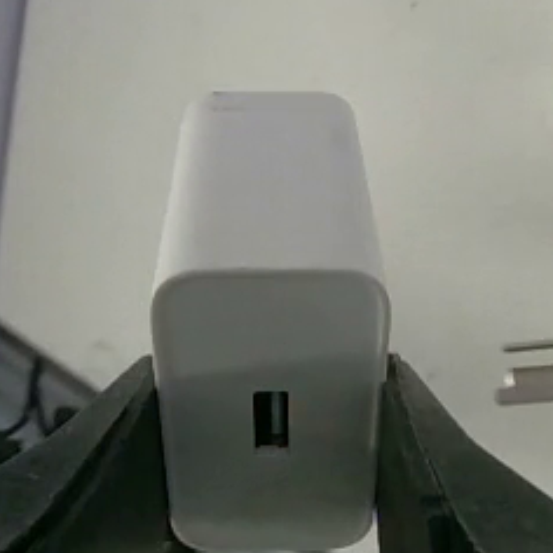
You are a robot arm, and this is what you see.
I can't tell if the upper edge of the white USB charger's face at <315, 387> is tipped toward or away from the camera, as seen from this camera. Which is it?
toward
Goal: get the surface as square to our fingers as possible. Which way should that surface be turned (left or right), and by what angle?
turn it left by 2 degrees
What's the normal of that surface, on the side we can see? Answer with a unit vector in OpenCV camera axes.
x=0.00, y=0.50, z=-0.87
